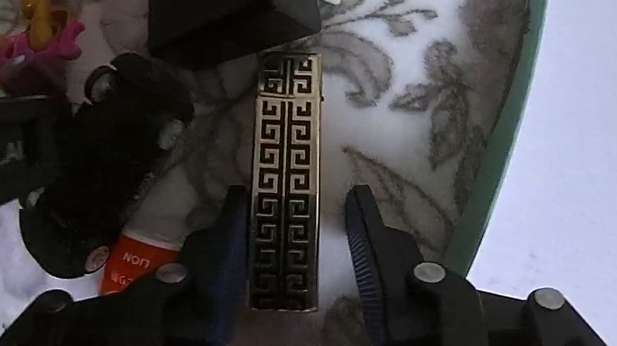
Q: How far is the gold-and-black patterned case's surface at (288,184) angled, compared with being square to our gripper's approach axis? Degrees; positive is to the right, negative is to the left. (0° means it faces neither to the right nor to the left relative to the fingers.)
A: 1
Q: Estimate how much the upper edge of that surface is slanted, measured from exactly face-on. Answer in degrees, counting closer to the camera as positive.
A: -5
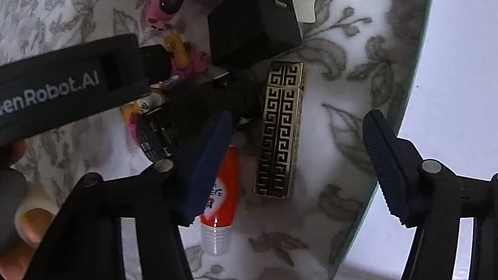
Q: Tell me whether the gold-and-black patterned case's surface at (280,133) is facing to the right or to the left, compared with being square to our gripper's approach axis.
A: To the left
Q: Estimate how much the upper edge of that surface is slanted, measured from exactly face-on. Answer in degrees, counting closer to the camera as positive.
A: -2
